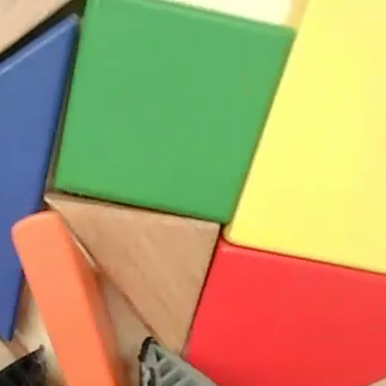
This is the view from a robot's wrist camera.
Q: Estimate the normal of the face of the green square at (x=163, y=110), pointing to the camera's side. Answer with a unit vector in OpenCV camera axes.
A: [0.18, 0.26, -0.95]
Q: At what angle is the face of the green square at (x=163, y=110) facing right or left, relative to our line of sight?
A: 8° right
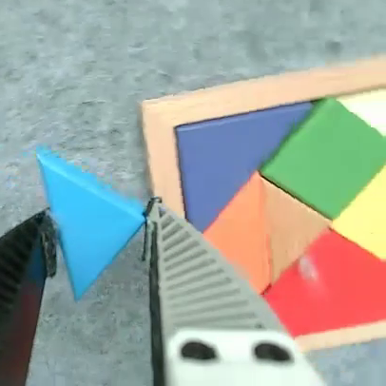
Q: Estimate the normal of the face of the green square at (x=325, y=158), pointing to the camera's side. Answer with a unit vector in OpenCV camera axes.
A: [0.24, 0.37, -0.90]
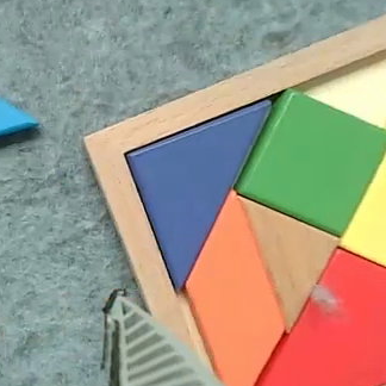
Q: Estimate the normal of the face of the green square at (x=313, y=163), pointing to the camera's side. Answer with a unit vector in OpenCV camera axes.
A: [0.26, 0.04, -0.96]
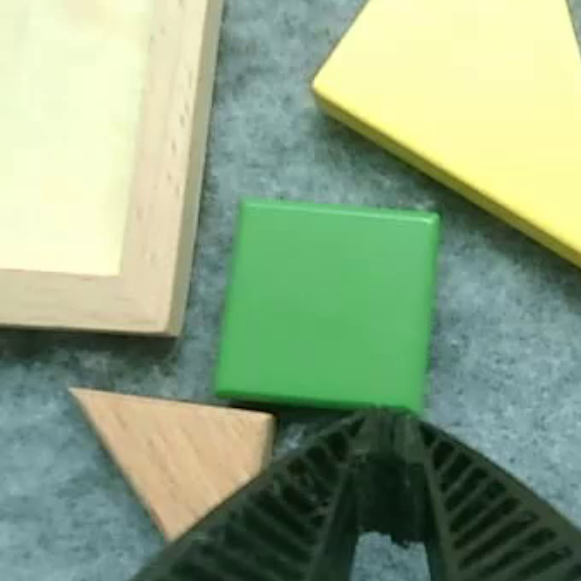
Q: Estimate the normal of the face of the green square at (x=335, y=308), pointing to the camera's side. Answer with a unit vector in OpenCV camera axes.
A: [-0.20, -0.20, -0.96]
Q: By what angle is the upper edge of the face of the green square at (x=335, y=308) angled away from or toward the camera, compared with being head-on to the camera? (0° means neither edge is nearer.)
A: 10° away
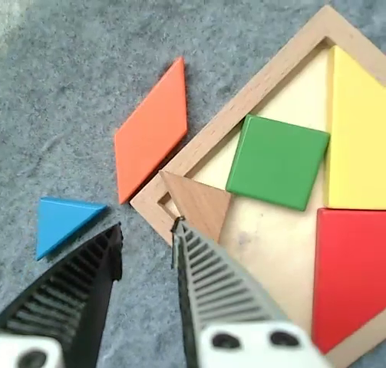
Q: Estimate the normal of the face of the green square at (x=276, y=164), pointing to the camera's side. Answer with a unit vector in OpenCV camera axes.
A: [-0.05, 0.07, -1.00]
